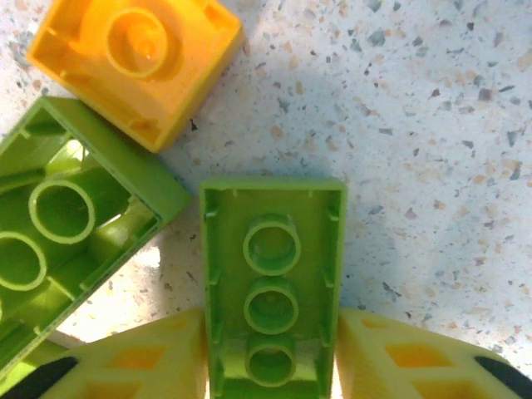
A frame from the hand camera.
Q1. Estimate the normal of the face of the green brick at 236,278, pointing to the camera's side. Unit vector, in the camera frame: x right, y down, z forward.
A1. x=-0.02, y=0.22, z=-0.97

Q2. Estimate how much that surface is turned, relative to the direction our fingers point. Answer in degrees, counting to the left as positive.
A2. 1

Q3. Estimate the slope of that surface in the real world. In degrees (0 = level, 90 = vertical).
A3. 1 deg

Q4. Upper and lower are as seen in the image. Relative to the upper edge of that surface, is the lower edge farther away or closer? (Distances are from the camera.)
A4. farther away

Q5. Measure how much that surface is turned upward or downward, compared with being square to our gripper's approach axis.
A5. up by 13 deg

